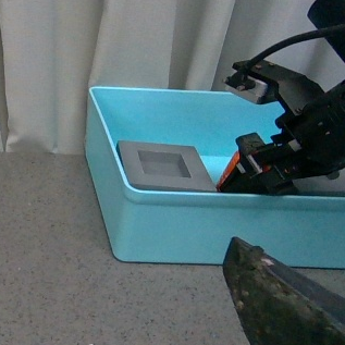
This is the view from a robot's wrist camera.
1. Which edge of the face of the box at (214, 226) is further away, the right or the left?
Right.
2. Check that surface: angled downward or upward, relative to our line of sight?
Down.
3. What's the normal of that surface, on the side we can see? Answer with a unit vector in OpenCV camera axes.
x=0.23, y=0.65, z=-0.73
